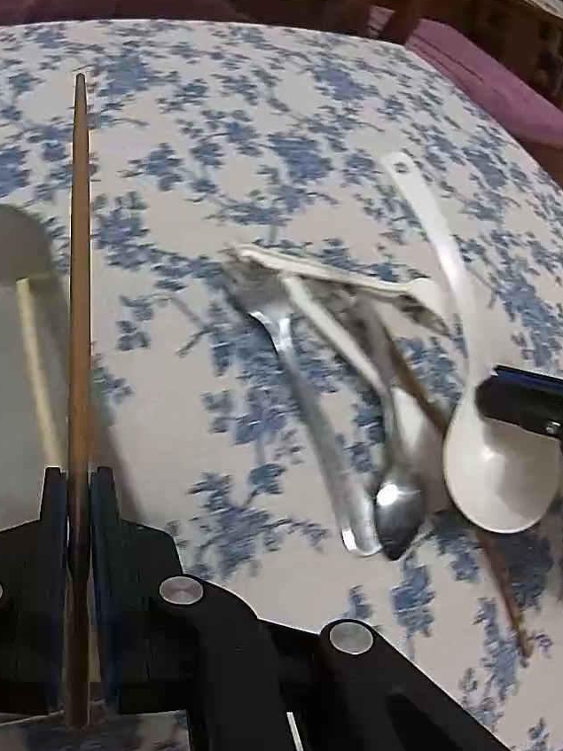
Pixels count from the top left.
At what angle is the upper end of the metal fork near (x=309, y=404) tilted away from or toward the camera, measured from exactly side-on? 23° away from the camera
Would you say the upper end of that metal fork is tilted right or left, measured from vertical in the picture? left
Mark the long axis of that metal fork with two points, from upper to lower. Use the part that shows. (x=243, y=254) and (x=364, y=557)
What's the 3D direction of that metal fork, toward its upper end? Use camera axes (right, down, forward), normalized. (-0.35, -0.84, 0.42)
